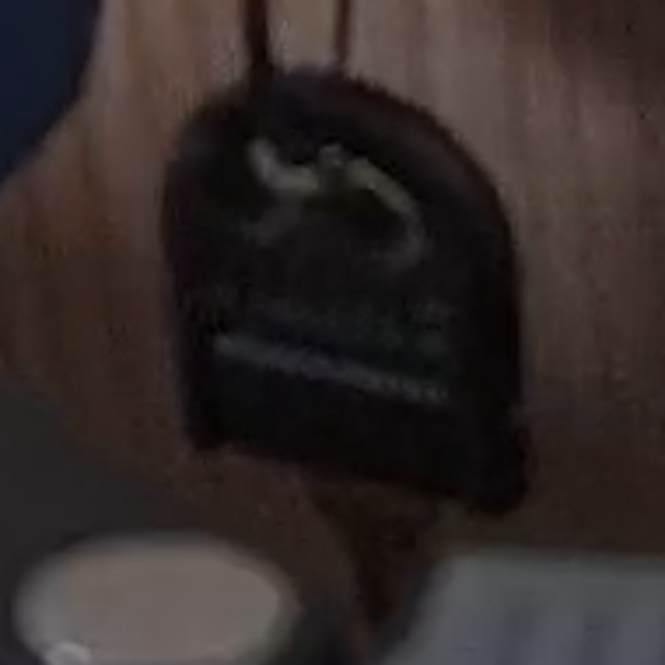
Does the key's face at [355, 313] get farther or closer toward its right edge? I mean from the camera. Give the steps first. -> Normal (right, down, forward): x=-0.29, y=0.48, z=-0.83
Result: closer
